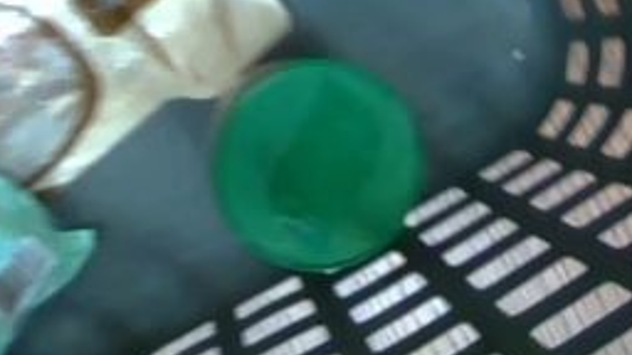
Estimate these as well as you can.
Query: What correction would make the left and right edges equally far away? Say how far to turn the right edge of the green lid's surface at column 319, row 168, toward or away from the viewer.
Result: turn it 5 degrees toward the viewer
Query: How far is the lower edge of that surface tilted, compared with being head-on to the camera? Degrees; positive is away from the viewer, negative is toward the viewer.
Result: 8
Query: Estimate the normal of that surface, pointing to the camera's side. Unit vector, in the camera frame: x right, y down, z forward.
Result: (0.09, 0.15, -0.99)
